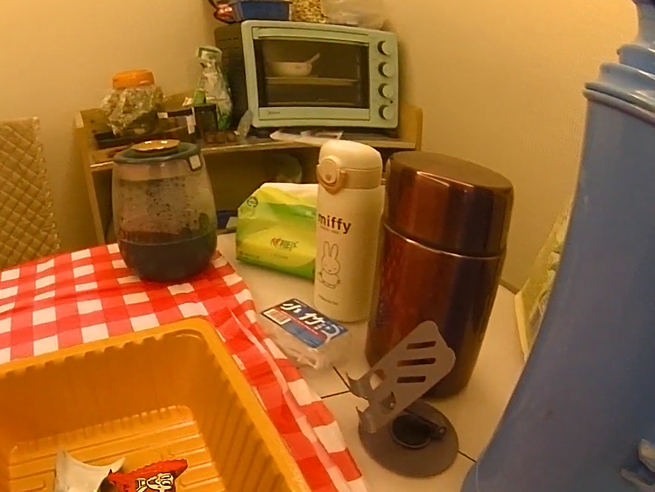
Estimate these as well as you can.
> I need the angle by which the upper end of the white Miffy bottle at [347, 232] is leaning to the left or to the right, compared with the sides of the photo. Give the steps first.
Ends: upper [352, 141]; lower [336, 323]
Result: 5° right
